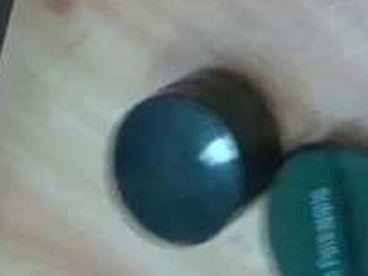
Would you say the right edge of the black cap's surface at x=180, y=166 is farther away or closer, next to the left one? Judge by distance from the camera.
Closer
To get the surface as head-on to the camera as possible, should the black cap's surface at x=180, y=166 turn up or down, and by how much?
Turn it 18° up
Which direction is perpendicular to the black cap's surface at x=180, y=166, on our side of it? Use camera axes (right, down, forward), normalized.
x=-0.46, y=0.26, z=-0.85
